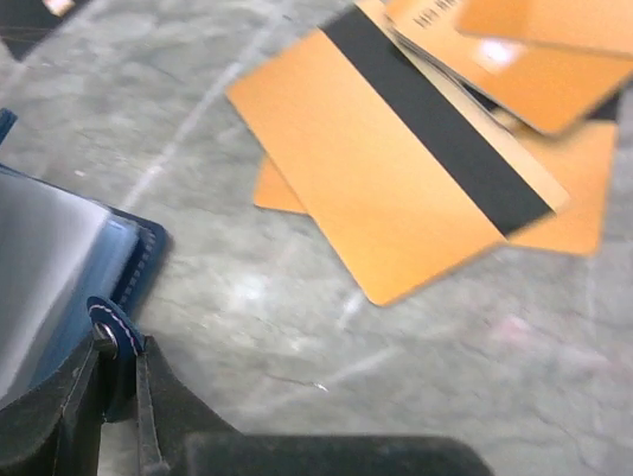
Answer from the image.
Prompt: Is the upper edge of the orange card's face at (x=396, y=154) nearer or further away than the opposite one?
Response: Further away

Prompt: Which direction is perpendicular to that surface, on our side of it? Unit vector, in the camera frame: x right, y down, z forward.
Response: (-0.04, -0.33, -0.94)

